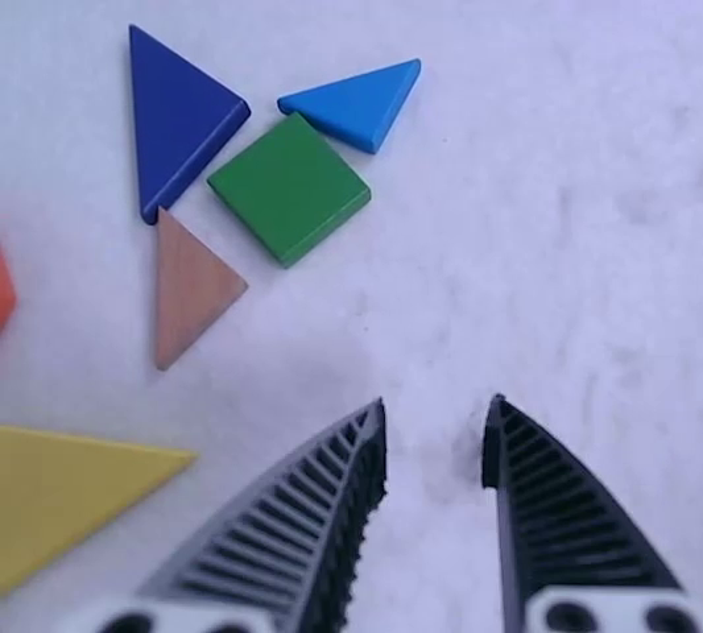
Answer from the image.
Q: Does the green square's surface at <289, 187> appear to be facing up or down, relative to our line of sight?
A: up
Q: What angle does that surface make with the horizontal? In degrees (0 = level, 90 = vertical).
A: 1 degree
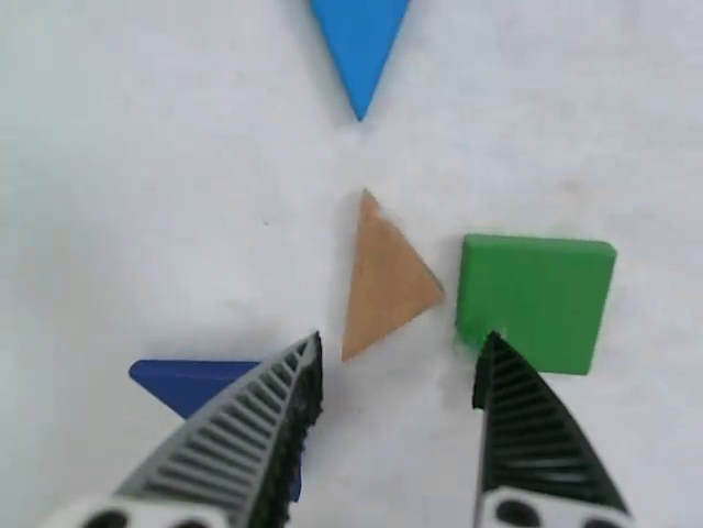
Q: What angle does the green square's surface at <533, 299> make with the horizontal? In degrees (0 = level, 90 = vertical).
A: 1 degree
